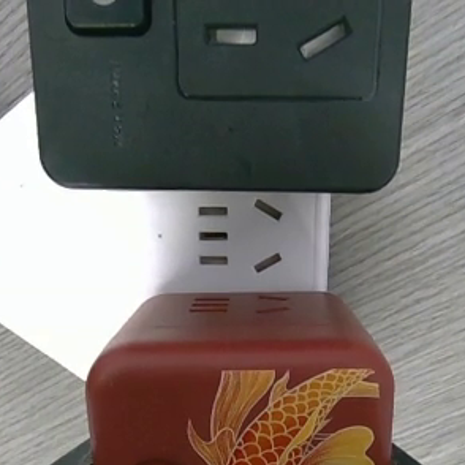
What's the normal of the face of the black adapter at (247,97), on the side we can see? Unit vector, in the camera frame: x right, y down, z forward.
[-0.15, 0.20, -0.97]
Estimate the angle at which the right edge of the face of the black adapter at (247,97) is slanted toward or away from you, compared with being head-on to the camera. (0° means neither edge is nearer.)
toward me by 7 deg
